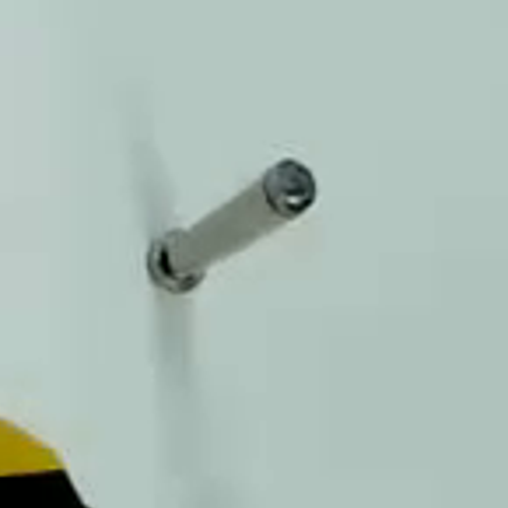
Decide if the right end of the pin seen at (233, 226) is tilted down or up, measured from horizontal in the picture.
Up
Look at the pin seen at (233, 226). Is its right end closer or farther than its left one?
Closer
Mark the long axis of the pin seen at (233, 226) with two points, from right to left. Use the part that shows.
(312, 171) and (151, 277)
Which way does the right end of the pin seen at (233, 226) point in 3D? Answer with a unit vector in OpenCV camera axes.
(0.52, -0.27, -0.81)
